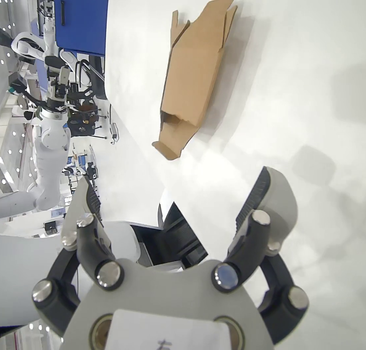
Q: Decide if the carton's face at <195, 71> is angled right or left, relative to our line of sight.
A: Left
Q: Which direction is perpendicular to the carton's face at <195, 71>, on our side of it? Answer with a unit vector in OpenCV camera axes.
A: (-0.71, 0.13, -0.69)
